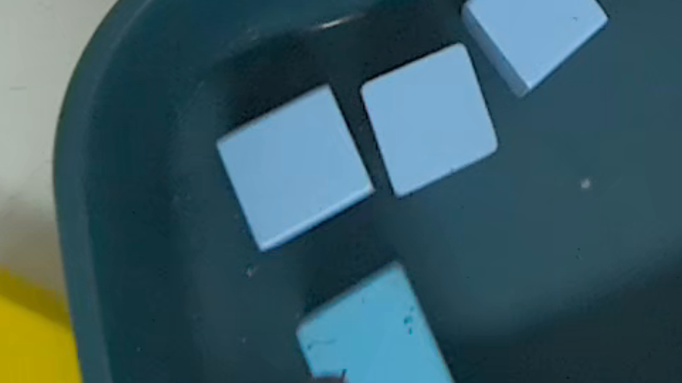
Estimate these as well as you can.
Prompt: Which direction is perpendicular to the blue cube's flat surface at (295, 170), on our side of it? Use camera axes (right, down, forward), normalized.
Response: [-0.07, -0.01, -1.00]

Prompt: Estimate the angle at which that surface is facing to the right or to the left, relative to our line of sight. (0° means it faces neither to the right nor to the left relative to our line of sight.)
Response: 7° to the left

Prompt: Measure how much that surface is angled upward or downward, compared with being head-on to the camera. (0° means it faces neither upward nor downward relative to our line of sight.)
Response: 2° upward

